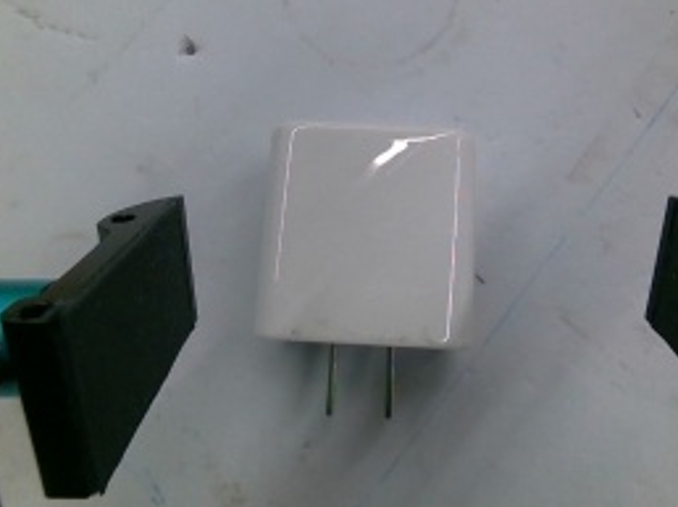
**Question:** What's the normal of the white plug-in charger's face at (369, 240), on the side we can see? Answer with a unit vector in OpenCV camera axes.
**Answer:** (-0.07, -0.16, -0.98)

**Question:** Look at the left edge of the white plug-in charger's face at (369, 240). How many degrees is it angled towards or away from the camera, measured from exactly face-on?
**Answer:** 1 degree away

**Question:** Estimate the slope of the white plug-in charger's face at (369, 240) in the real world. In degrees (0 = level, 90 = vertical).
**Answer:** 1 degree

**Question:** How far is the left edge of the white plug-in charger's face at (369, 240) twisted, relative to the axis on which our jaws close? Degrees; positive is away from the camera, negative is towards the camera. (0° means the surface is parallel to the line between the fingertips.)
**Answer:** 1

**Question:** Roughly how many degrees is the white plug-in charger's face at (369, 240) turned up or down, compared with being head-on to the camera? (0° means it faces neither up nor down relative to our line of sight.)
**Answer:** 11 degrees up

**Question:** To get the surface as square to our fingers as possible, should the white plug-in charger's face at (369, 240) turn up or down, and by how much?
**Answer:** turn it 30 degrees down

